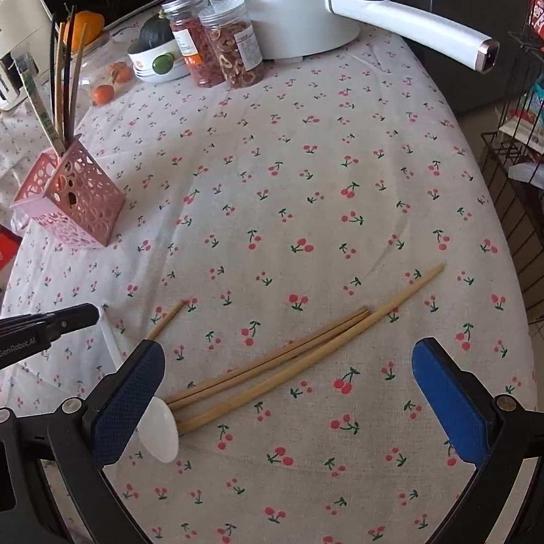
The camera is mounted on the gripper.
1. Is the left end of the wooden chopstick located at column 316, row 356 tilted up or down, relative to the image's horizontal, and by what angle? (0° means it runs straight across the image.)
32 deg down
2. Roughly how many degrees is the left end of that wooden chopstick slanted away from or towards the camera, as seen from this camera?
0 deg
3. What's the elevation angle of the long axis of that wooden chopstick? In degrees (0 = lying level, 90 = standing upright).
0 deg
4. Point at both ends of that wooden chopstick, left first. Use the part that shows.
column 177, row 431 and column 445, row 264
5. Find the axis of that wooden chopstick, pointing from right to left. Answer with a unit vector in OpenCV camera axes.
(-0.85, 0.52, -0.02)
